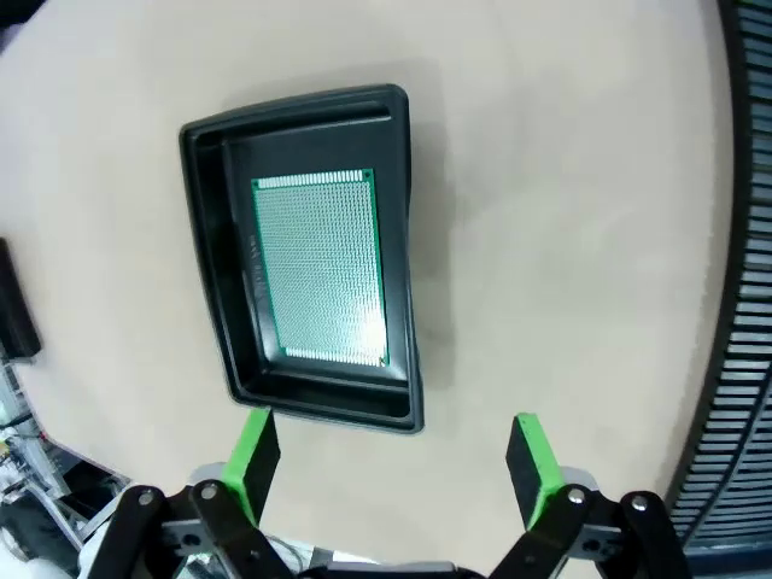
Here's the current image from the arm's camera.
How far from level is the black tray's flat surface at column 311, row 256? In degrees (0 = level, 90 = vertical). 1°.
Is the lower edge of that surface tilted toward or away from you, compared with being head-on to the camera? Away.
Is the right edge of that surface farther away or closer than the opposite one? Closer.
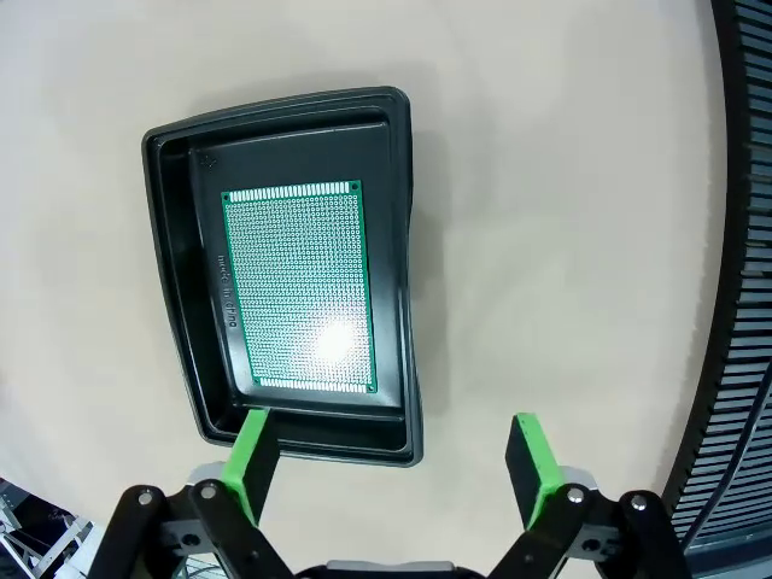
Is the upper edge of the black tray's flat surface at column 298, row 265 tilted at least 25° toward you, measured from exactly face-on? Nope.
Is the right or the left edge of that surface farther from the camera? Left.
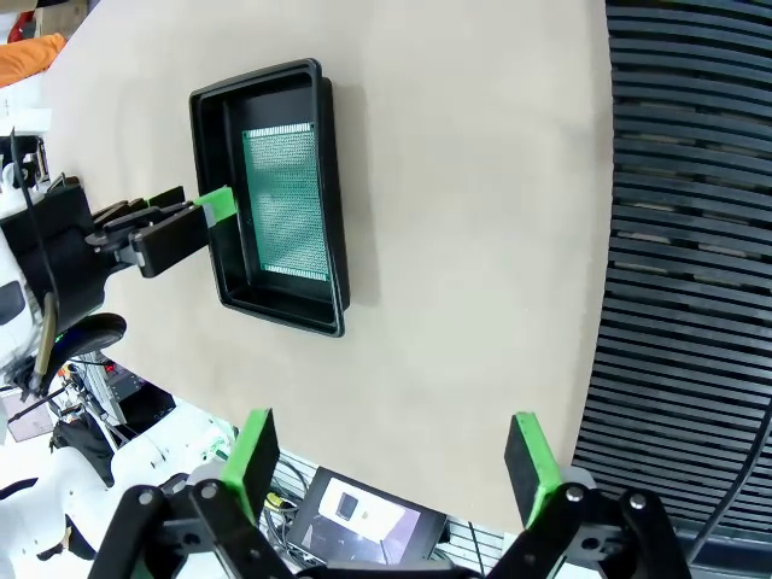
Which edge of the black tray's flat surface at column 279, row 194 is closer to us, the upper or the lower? Upper.
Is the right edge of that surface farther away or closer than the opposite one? Closer.
